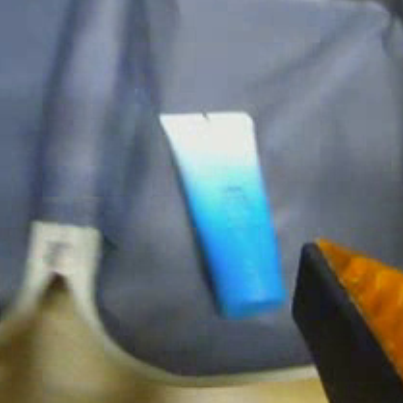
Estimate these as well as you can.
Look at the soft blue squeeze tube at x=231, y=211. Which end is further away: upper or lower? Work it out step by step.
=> Ends: upper x=208, y=106; lower x=253, y=315
Axis, lower to upper (right, down, forward): x=-0.16, y=-0.92, z=0.35
Result: Upper
